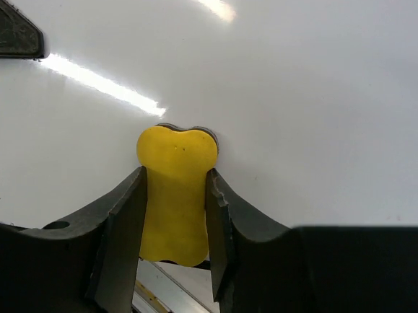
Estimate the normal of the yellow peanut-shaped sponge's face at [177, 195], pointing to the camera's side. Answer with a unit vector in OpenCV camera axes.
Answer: x=-0.03, y=0.29, z=-0.96
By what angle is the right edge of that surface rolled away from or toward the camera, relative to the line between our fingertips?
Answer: 6 degrees toward
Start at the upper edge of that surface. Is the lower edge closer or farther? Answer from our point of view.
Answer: farther
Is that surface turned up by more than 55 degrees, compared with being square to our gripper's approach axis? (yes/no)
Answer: no
